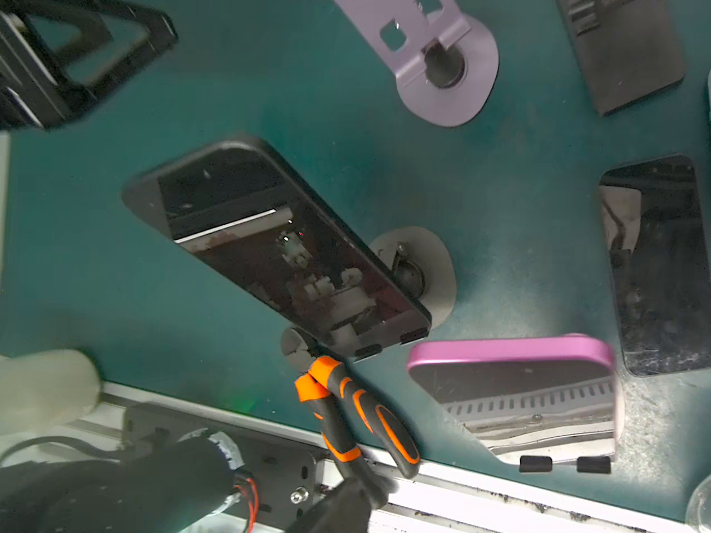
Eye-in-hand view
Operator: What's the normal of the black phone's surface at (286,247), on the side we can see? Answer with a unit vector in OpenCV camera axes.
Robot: [-0.15, 0.73, -0.67]
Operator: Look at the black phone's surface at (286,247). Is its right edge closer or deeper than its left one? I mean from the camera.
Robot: Closer.
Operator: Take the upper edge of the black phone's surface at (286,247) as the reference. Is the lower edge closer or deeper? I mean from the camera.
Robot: Deeper.
